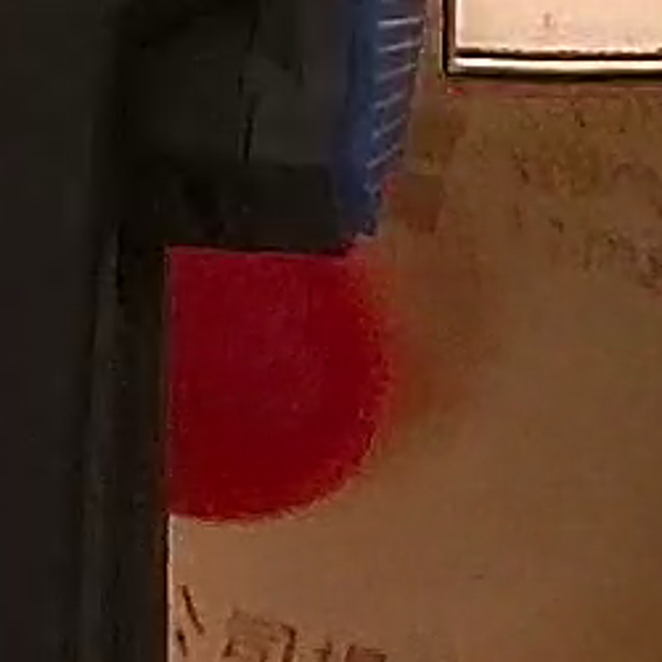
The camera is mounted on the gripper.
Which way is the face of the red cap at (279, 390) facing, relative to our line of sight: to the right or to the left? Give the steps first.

Normal (right, down, forward): [-0.22, 0.20, -0.95]
Result: Left.

